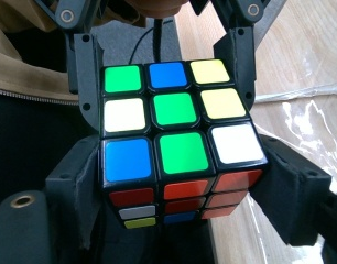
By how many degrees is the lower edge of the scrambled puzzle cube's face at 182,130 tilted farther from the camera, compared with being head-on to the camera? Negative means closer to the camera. -28
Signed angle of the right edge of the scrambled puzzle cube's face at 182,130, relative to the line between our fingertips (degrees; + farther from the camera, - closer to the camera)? -1
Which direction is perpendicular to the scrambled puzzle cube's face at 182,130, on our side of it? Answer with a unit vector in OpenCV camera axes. (0.04, -0.47, -0.88)
